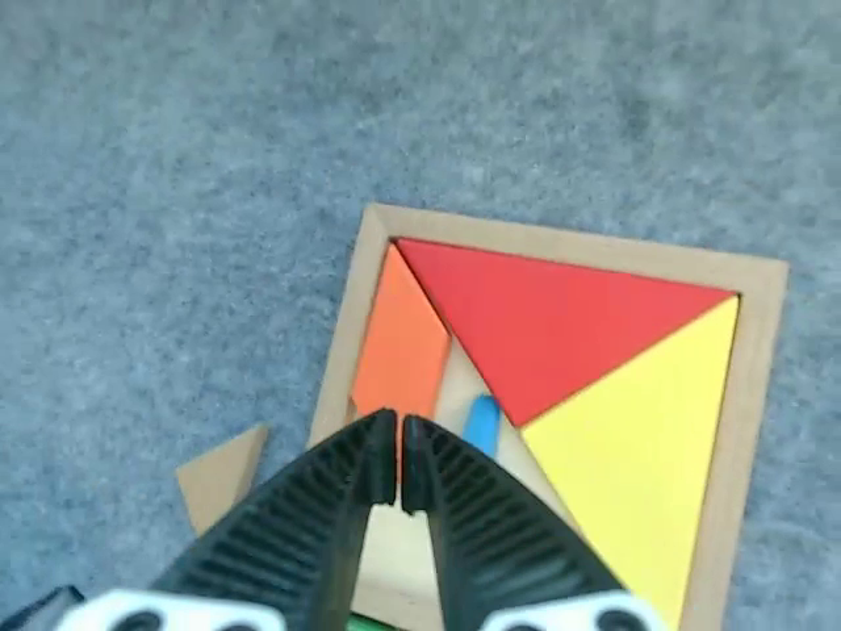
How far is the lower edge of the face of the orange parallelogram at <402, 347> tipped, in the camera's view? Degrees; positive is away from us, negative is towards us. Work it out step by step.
Normal (right, down, forward): [-0.29, -0.15, -0.95]
Result: -6
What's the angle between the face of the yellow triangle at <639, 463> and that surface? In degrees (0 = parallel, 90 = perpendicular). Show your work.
Normal (right, down, forward): [-0.26, -0.14, -0.95]
Other normal: [-0.29, -0.15, -0.95]
Result: 2 degrees
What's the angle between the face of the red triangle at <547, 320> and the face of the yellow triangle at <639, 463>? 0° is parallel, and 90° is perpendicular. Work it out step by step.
Normal (right, down, forward): [-0.28, -0.17, -0.94]
Other normal: [-0.26, -0.14, -0.95]
Result: 2 degrees
